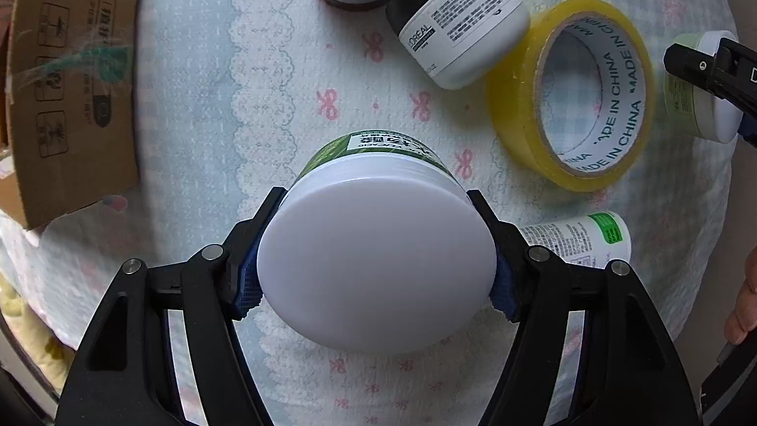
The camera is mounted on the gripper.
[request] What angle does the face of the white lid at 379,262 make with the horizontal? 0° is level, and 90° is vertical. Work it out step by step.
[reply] Normal (right, down, forward): x=0.03, y=0.34, z=-0.94
Up: x=0.01, y=0.40, z=-0.92
Result: 4°
